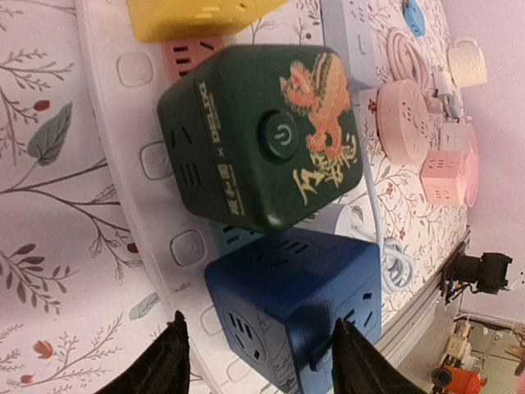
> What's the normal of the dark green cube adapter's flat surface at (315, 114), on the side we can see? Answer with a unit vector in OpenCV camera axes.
[0.59, 0.06, -0.80]
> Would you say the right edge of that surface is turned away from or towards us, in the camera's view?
Away from us
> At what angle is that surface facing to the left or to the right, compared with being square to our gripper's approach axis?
To the right by 38 degrees
